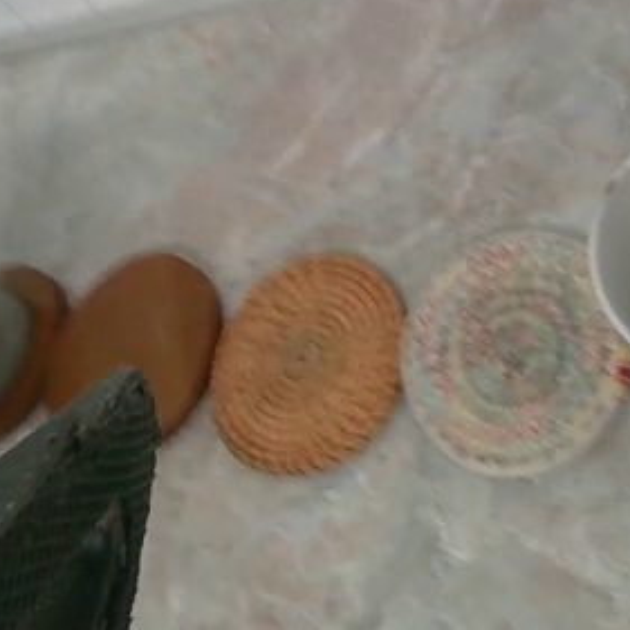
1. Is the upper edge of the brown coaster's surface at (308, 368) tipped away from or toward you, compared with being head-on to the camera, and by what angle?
21 deg away from me
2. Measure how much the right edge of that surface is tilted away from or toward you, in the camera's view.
32 deg toward me
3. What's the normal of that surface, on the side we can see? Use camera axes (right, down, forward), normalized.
[-0.49, -0.35, -0.80]
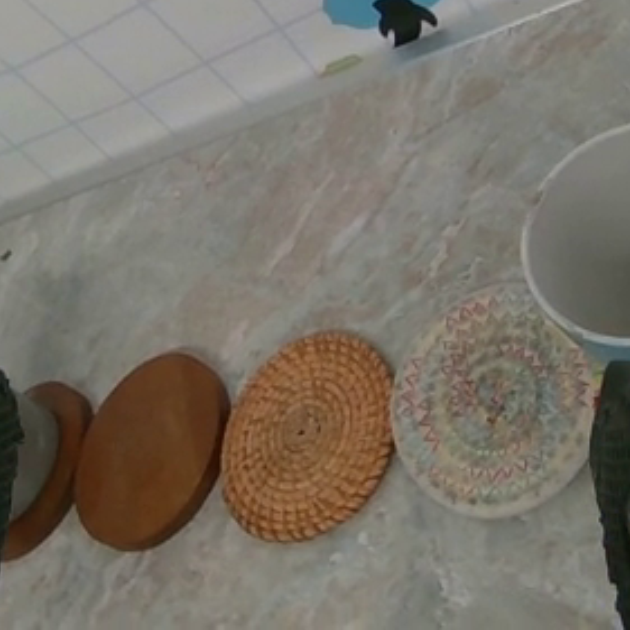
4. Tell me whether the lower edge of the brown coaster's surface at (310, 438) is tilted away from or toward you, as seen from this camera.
Toward me
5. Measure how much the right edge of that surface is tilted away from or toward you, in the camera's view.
37 deg toward me
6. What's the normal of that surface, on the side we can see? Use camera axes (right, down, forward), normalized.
[-0.56, -0.46, -0.69]
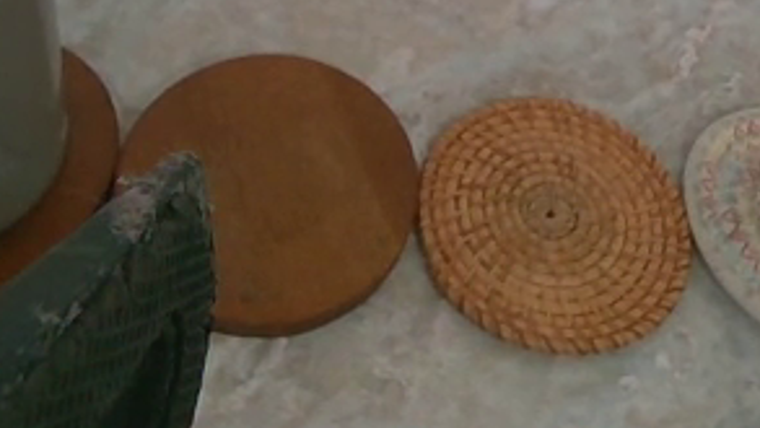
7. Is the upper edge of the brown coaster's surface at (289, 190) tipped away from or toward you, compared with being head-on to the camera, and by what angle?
30 deg away from me
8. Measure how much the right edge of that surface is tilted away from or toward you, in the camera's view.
4 deg away from me
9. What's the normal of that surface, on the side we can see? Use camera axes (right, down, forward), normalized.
[0.12, -0.49, -0.87]
